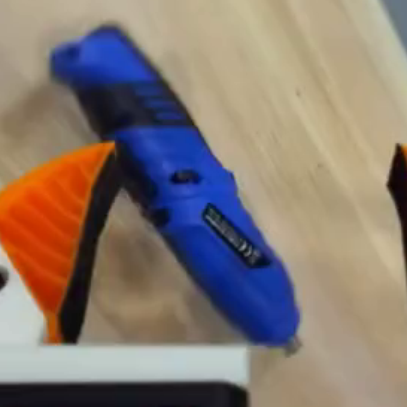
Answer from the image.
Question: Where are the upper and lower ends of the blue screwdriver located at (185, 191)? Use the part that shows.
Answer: (80, 33) and (291, 351)

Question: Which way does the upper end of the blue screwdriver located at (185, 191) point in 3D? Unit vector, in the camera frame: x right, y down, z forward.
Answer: (-0.54, -0.82, -0.18)

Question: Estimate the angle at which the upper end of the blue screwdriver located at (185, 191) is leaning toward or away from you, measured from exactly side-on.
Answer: 9° toward.

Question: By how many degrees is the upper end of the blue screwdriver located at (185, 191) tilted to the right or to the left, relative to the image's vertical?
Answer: 33° left.

